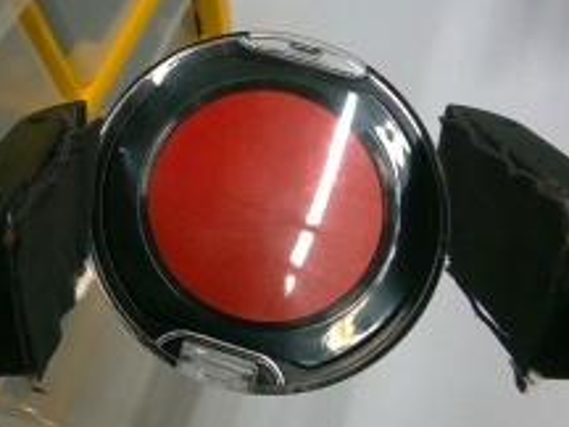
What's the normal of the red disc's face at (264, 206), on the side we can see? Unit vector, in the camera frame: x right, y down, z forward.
[0.15, -0.25, -0.96]
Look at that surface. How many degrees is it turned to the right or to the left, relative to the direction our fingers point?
to the right by 2°
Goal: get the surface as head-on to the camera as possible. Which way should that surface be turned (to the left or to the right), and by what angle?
turn it to the left by 7°
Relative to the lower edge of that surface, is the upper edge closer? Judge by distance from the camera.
no
